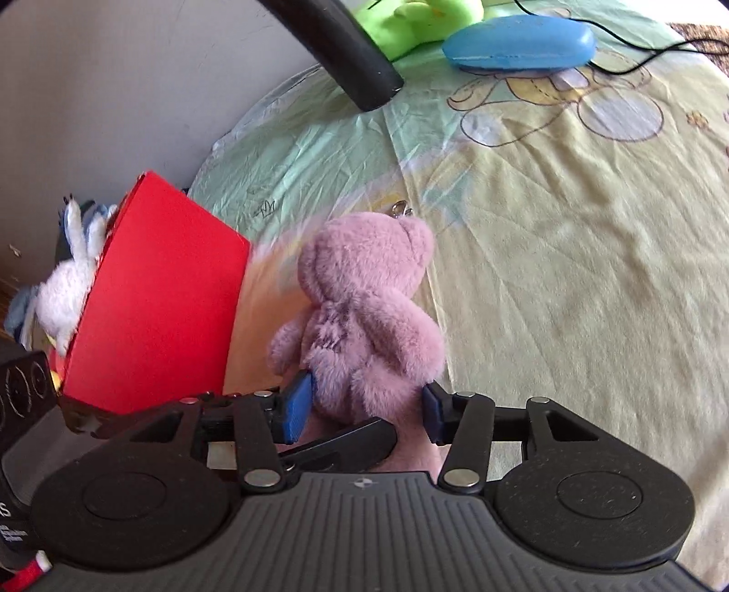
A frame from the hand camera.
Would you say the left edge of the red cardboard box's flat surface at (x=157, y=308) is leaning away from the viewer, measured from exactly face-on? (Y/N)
N

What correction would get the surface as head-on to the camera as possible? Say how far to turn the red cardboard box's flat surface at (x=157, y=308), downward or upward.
turn it 13 degrees downward

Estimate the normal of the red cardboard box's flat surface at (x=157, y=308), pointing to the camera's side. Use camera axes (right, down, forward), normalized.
(0.85, -0.24, -0.47)

